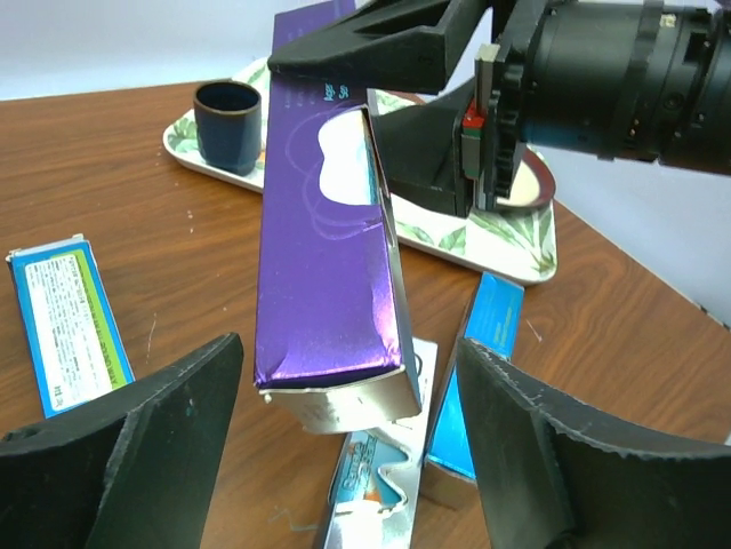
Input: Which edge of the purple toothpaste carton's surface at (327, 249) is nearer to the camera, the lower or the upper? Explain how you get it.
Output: Normal (right, down, forward): x=-0.19, y=-0.52, z=-0.83
Result: The lower edge
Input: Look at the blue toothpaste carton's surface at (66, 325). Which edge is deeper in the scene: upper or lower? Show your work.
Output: Normal (right, down, forward): x=0.19, y=-0.67, z=-0.72
Result: The upper edge
